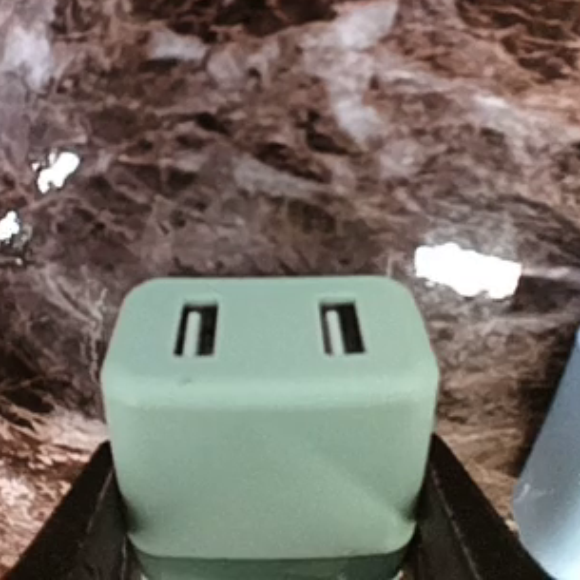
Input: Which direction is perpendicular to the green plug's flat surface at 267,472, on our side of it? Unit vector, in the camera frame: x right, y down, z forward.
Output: [0.06, 0.49, -0.87]
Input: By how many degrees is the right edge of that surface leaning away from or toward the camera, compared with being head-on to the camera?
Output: away by 2 deg
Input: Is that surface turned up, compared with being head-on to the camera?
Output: no
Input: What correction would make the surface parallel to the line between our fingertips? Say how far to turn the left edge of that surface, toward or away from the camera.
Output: turn it away from the camera by 2 deg
